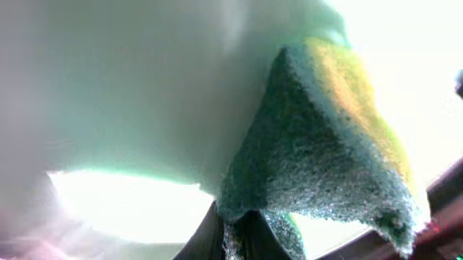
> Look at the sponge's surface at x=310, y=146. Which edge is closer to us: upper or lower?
The upper edge.
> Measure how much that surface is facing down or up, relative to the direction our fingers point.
Up by 5 degrees.
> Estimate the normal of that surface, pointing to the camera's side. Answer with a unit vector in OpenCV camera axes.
[-0.10, 0.35, -0.93]
